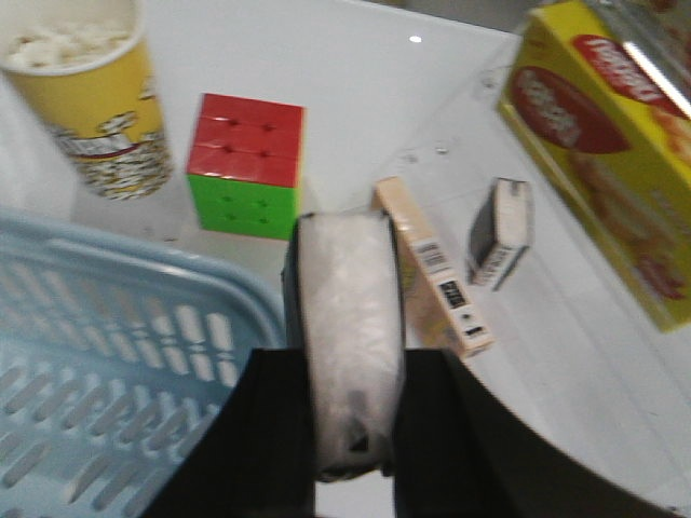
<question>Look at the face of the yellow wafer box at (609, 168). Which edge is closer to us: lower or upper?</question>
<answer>the upper edge</answer>
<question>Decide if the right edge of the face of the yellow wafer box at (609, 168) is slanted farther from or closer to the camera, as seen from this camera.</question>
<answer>closer to the camera</answer>
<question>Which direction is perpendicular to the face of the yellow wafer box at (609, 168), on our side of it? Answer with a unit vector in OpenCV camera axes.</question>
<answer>x=-0.90, y=0.34, z=-0.26</answer>
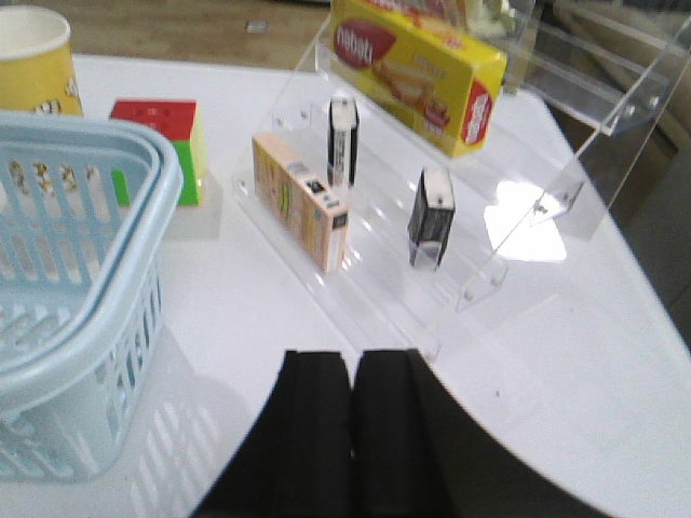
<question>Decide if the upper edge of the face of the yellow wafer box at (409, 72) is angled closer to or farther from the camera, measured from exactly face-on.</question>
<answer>closer to the camera</answer>
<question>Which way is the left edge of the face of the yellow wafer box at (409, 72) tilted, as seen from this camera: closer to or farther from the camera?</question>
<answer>farther from the camera</answer>
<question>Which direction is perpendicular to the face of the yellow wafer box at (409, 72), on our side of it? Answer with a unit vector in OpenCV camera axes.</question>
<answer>x=-0.82, y=0.38, z=-0.43</answer>
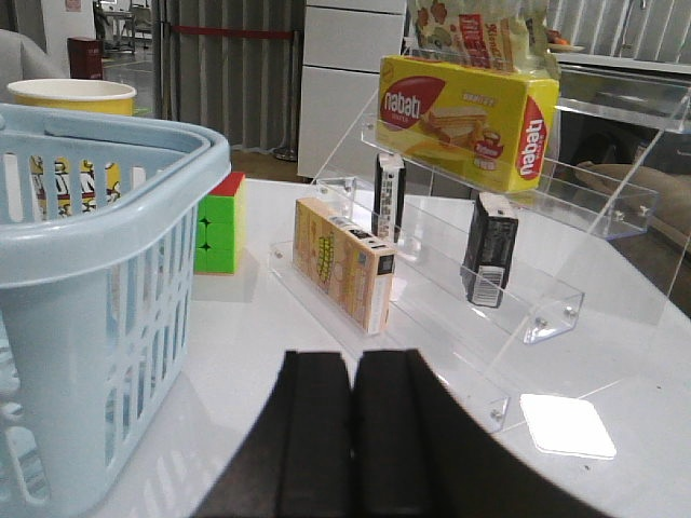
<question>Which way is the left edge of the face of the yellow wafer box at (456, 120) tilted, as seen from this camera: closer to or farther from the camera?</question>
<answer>farther from the camera</answer>
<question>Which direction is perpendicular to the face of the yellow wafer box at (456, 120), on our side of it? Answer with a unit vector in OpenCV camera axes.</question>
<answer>x=-0.85, y=0.18, z=-0.50</answer>
